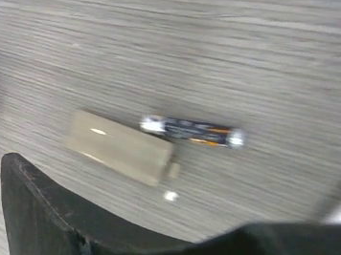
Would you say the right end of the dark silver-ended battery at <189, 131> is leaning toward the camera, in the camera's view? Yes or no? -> Yes
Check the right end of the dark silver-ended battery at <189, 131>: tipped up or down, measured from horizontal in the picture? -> Down
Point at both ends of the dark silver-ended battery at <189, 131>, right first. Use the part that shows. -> <245, 141> and <140, 121>
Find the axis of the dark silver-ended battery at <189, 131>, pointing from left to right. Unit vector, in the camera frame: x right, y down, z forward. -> x=0.96, y=0.20, z=-0.21
